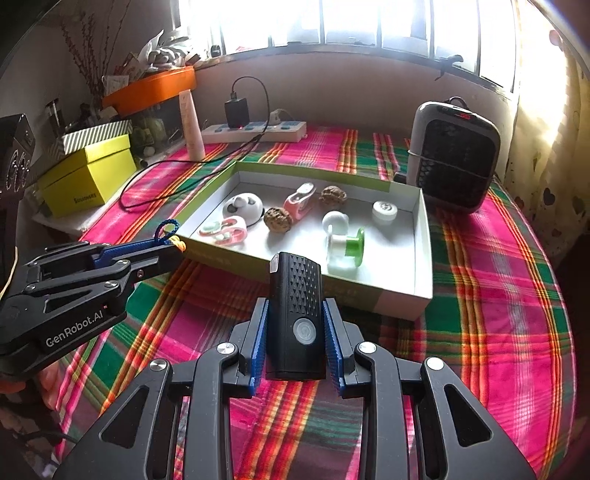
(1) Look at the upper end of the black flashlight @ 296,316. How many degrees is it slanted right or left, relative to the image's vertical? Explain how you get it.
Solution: Ends: upper 294,251; lower 298,381
Result: 2° left
